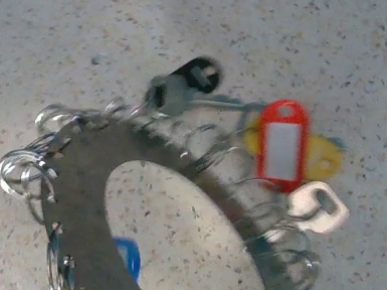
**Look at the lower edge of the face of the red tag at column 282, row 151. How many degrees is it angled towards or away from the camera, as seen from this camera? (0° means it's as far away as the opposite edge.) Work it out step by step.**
Normal (right, down, forward): (-0.05, -0.13, -0.99)
Result: towards the camera by 6 degrees

